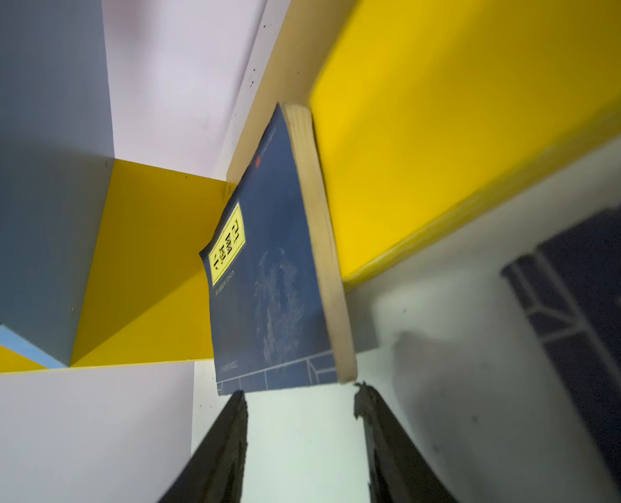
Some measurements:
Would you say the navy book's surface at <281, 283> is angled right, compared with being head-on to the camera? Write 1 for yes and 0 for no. 0
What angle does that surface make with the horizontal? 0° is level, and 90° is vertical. 6 degrees
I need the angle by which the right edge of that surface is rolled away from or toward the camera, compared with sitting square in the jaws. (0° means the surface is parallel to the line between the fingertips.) 59 degrees toward the camera
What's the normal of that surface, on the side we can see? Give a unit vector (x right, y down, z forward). [-0.85, 0.00, -0.53]
